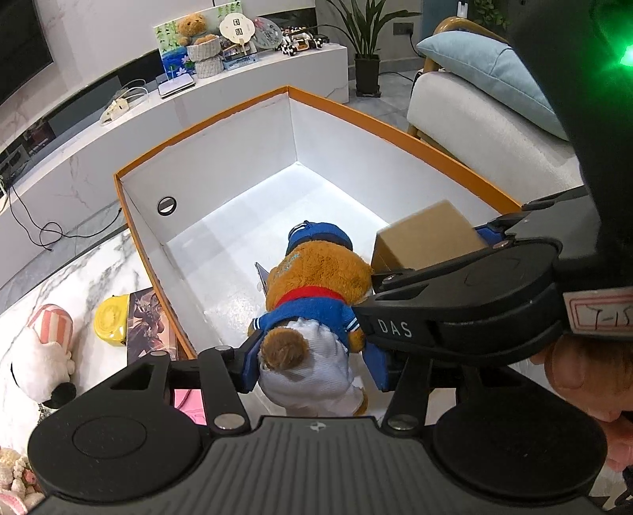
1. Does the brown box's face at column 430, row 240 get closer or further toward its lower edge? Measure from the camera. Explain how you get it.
Normal (right, down, forward): (-0.14, -0.58, -0.80)
Result: Closer.
